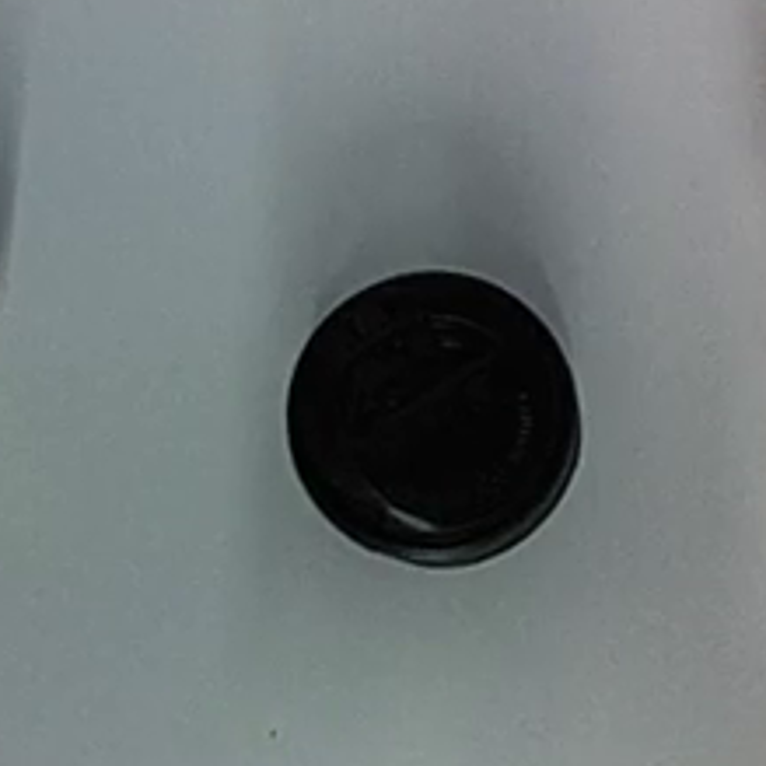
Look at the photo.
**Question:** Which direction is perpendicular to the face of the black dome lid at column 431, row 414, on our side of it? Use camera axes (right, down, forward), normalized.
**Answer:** [-0.09, -0.19, -0.98]

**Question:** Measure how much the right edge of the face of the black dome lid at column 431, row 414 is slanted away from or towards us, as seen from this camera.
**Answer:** 3° towards

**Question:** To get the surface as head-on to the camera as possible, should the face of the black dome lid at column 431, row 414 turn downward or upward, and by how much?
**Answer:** turn it 9° down

